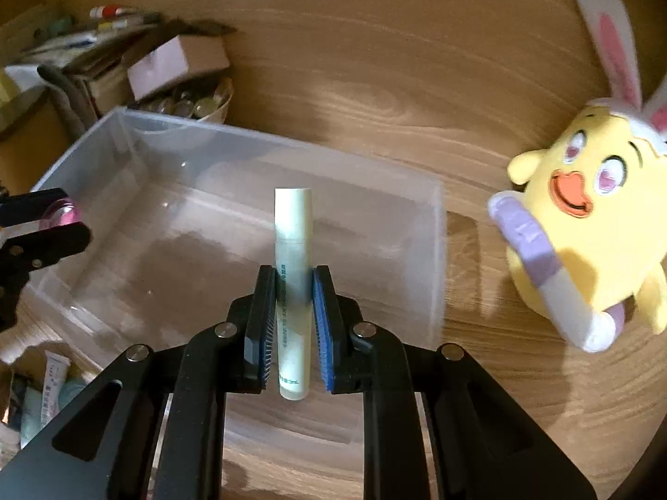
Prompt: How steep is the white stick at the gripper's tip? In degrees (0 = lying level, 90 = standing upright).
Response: 44 degrees

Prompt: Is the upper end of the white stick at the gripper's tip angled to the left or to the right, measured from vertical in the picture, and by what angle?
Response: left by 1 degree

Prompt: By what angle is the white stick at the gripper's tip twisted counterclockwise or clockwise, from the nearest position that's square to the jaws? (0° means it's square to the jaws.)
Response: CCW by 1 degree

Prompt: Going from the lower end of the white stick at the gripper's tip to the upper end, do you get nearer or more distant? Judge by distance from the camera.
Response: nearer

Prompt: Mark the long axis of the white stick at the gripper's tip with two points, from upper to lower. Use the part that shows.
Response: [292, 188] and [295, 400]

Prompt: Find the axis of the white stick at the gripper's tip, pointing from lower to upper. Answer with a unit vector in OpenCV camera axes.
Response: [0.01, -0.97, -0.24]

